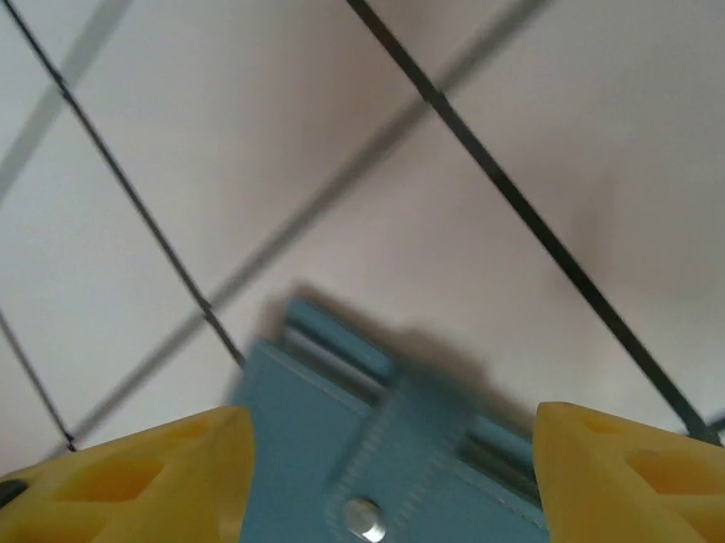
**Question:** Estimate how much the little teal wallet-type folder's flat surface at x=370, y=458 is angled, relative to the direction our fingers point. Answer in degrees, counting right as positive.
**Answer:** -23

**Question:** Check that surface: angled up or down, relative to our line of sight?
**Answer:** Down.

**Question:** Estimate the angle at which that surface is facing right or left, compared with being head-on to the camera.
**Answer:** Left by 25 degrees.

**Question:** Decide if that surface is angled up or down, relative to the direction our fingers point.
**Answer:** Up.

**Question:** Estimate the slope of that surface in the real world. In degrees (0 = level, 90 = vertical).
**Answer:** 5 degrees.

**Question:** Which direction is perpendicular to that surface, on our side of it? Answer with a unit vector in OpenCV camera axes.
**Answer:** [-0.41, 0.08, -0.91]

